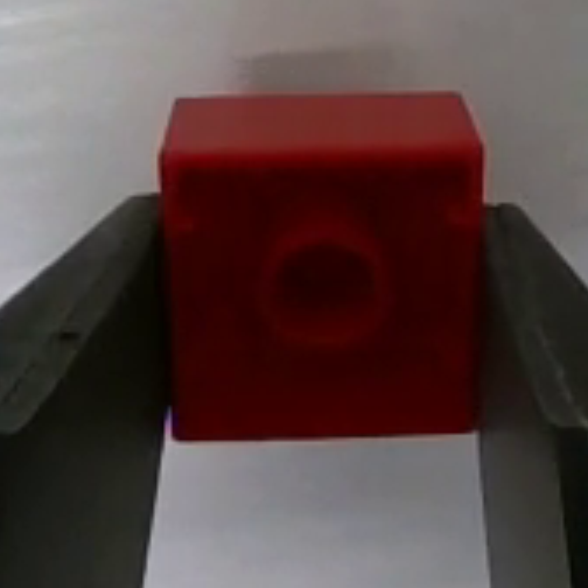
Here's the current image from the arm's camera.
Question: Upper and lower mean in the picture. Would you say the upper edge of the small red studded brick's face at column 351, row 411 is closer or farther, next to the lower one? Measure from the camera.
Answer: Closer

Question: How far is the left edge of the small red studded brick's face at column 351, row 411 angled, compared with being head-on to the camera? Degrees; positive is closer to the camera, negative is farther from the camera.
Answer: 3

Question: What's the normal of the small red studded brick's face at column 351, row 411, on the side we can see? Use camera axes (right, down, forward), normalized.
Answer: (0.00, 0.40, -0.92)

